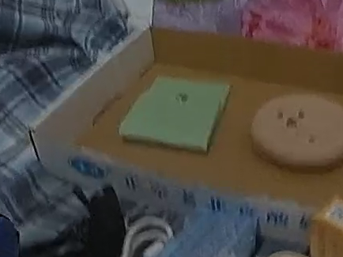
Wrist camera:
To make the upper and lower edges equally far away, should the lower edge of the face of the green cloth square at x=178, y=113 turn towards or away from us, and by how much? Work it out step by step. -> Normal (right, down, forward): (-0.04, -0.81, -0.59)
Result: turn it 56° away from us
